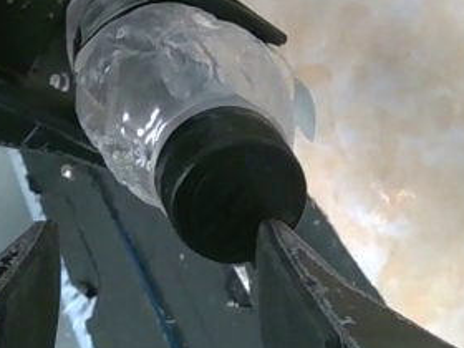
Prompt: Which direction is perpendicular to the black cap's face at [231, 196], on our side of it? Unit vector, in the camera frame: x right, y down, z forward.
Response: [0.23, 0.36, -0.91]

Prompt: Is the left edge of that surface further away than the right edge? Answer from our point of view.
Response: nope

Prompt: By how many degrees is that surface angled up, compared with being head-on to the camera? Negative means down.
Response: -23

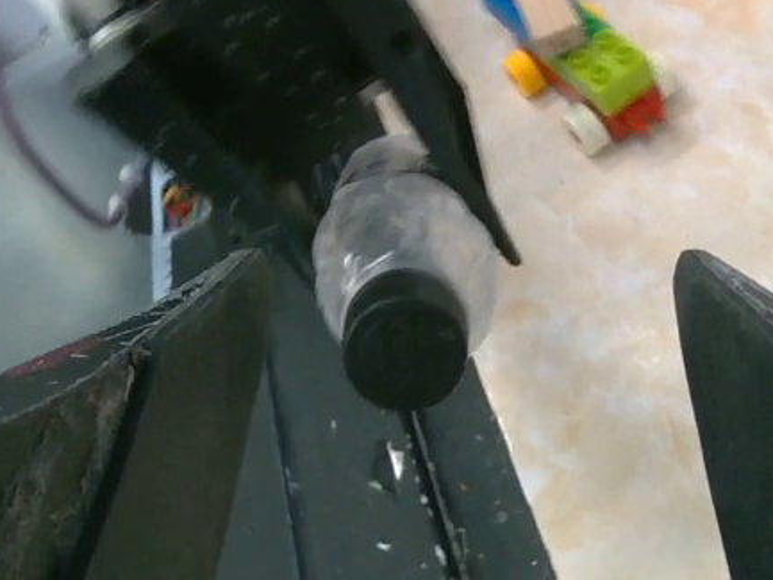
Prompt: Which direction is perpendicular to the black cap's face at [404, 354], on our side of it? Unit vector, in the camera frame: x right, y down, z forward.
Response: [-0.04, 0.27, -0.96]

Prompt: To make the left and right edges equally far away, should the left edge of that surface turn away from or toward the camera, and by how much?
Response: turn it 1° toward the camera

